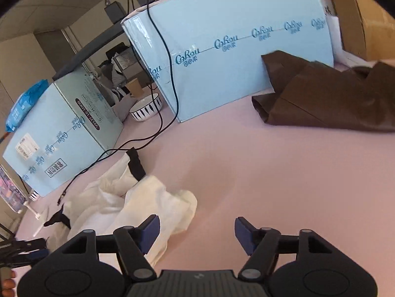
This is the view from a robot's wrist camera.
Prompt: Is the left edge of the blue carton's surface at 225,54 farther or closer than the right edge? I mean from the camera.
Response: Closer

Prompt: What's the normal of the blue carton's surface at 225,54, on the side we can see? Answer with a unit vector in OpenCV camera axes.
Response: x=0.12, y=0.57, z=-0.82

